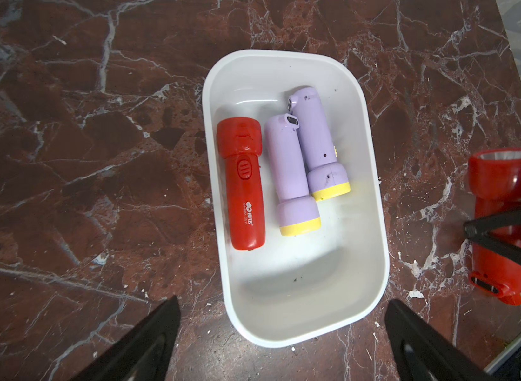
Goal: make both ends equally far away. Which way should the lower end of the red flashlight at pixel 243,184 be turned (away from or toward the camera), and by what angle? Turn it 4 deg away from the camera
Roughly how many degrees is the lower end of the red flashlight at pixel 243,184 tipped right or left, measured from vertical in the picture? 5 deg right
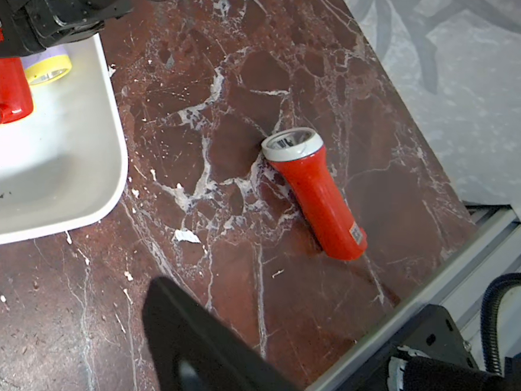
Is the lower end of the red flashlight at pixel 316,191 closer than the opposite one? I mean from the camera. Nope
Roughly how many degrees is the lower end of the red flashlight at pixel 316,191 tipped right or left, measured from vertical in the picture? 28 deg right
